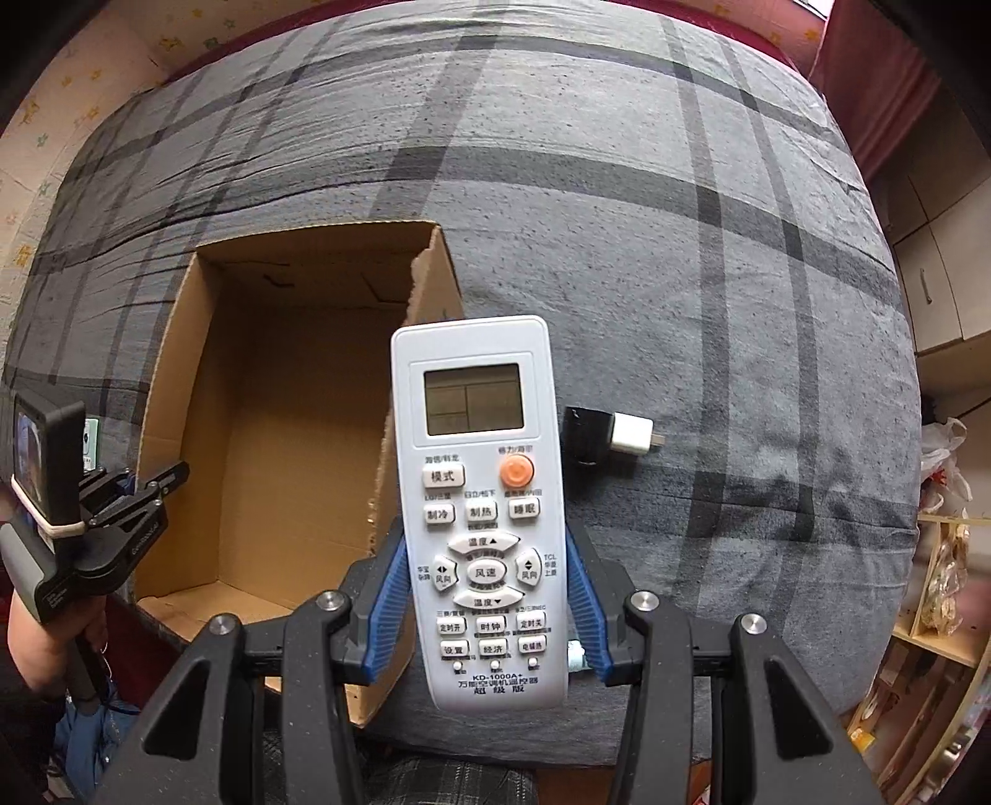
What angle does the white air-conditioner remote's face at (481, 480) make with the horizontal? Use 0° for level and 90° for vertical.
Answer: 4°
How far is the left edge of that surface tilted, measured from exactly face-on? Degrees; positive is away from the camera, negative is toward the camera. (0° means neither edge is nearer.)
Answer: 5
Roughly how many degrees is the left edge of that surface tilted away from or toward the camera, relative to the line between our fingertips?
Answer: away from the camera by 4°
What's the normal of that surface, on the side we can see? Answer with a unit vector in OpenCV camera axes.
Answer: (-0.05, -0.10, -0.99)
